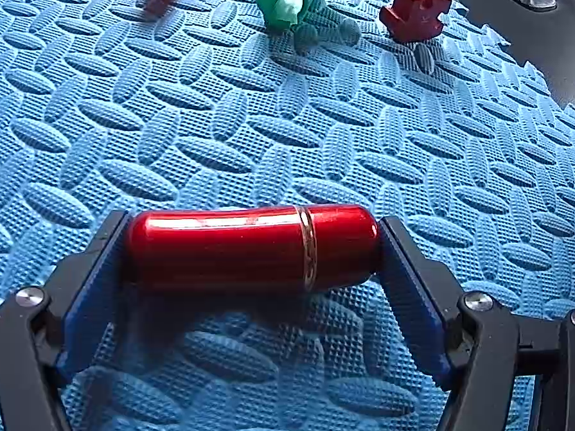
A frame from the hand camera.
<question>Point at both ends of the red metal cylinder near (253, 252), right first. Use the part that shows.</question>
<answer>(379, 242) and (126, 251)</answer>
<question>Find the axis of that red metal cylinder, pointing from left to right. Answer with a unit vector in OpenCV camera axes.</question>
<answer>x=0.99, y=-0.04, z=0.15</answer>
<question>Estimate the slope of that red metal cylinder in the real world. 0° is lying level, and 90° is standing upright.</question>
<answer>5°.</answer>
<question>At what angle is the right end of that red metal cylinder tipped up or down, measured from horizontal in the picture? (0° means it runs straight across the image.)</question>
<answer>2° up.</answer>
